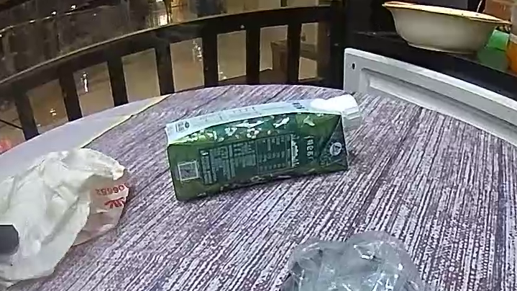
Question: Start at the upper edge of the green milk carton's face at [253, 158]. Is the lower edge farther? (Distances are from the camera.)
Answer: Yes

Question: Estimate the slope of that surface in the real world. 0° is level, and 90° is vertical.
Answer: 90 degrees

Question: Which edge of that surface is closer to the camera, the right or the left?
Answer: Left

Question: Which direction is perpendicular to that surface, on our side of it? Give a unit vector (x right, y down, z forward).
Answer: (0.22, 0.32, -0.92)

